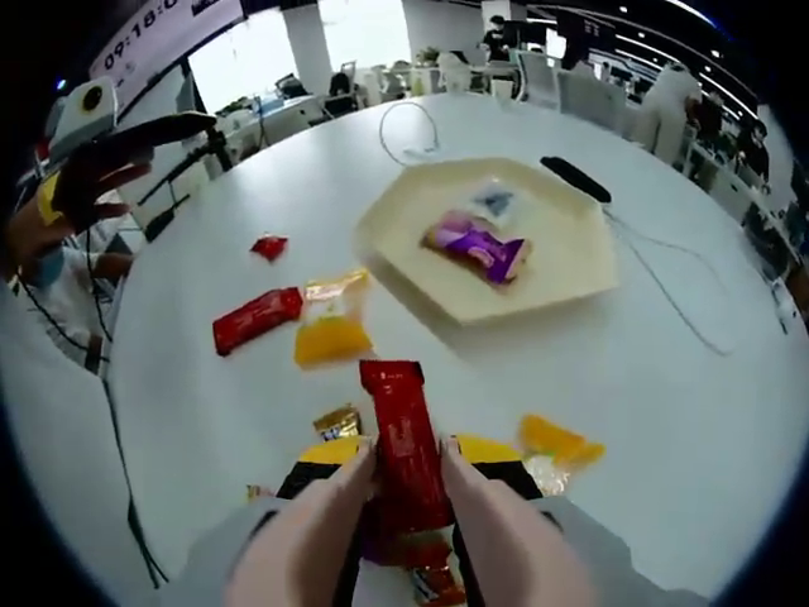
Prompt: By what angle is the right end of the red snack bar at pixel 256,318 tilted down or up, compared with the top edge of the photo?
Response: 27° up

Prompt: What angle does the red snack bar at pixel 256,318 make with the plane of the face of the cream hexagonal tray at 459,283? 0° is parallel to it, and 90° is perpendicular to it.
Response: 3°

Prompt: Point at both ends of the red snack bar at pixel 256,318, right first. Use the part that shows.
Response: 301,296 and 212,341

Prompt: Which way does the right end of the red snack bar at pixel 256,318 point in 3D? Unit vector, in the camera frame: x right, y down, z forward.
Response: [0.90, -0.40, 0.19]

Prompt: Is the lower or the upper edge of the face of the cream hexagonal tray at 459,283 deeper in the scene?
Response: upper

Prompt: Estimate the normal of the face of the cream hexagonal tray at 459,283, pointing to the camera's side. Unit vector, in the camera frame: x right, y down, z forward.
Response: [-0.14, -0.58, -0.80]

